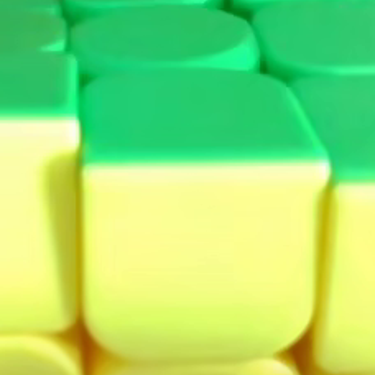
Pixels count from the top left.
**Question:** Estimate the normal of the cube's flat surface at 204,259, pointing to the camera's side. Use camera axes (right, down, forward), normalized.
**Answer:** [0.07, 0.46, -0.89]

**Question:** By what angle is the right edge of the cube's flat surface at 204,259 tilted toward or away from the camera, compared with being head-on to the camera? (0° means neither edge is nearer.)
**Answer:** 6 degrees away

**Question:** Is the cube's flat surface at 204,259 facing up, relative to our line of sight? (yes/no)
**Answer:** No

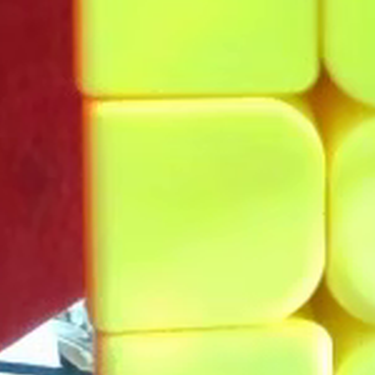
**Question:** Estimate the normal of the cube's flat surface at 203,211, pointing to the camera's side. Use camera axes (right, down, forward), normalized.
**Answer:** [0.08, 0.47, -0.88]

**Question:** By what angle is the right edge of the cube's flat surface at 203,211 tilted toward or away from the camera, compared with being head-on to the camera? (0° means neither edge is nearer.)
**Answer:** 6 degrees away

